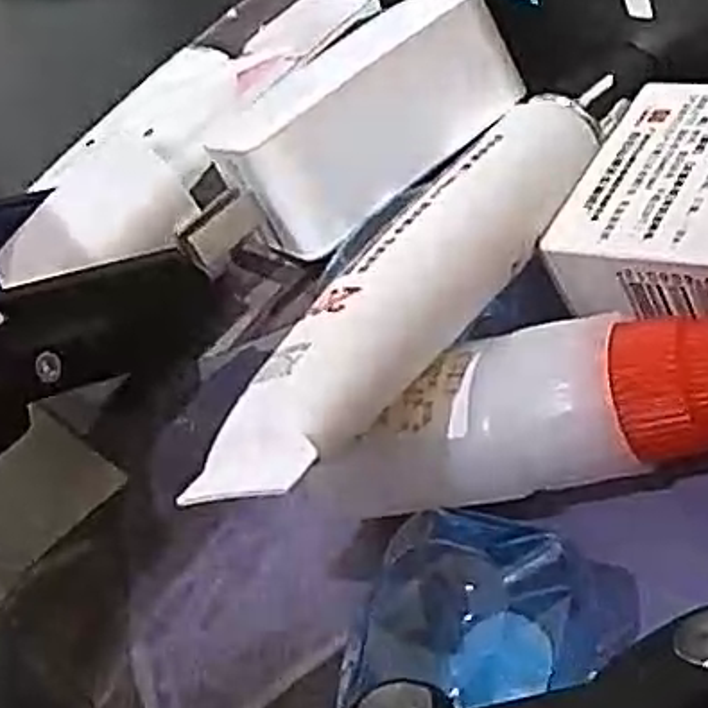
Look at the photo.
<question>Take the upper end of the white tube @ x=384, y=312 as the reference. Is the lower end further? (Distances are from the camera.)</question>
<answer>Nope</answer>
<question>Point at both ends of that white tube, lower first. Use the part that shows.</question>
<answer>x=204, y=525 and x=581, y=111</answer>
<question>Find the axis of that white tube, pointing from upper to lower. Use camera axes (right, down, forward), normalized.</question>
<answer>[-0.58, 0.59, -0.56]</answer>
